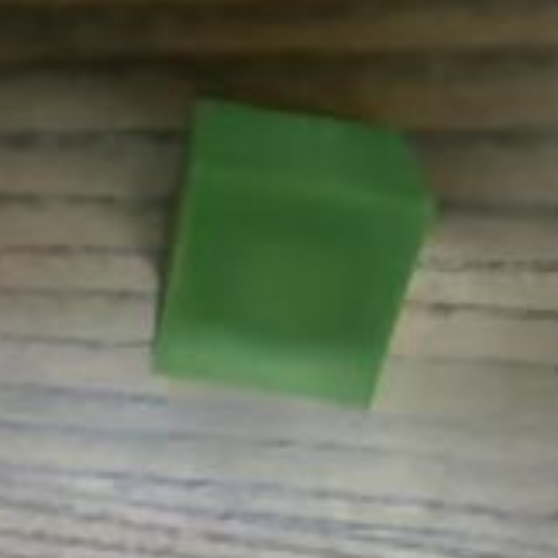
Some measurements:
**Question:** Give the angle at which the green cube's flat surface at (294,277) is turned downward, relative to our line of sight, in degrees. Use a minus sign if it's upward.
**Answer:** 19

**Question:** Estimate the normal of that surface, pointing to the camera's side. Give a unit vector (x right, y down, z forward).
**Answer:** x=0.10, y=0.32, z=-0.94

